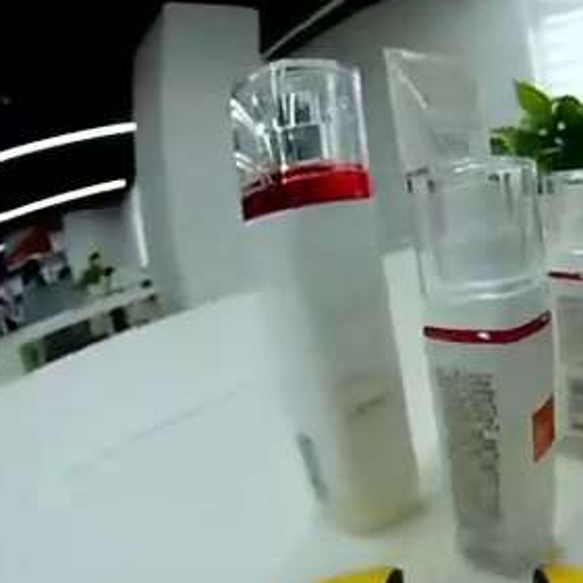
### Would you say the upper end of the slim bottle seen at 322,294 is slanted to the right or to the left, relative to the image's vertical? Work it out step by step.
Ends: upper 293,59; lower 377,528
Result: Left

